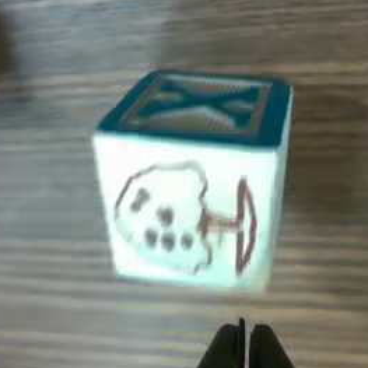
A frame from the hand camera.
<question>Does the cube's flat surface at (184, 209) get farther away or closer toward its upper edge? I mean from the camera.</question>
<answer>Closer.</answer>
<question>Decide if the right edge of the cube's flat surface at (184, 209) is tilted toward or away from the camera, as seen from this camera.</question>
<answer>Toward.</answer>
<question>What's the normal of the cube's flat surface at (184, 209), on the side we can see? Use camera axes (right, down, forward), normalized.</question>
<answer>(-0.27, 0.48, -0.83)</answer>
